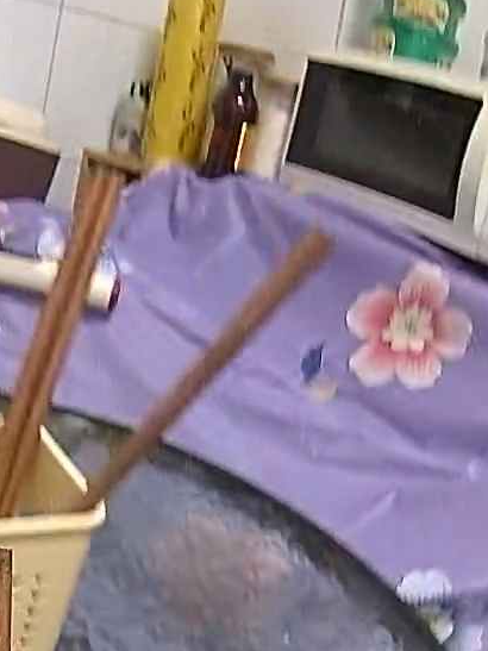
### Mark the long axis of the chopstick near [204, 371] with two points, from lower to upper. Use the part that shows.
[80, 508] and [324, 234]

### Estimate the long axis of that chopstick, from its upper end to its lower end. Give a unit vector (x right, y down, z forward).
[-0.67, 0.74, 0.06]

